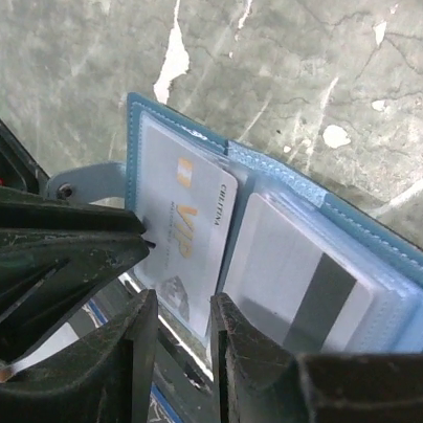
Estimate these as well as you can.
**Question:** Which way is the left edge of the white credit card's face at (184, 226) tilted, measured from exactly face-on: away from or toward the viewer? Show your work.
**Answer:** Normal (right, down, forward): x=-0.75, y=0.24, z=-0.62
Result: Away from the viewer

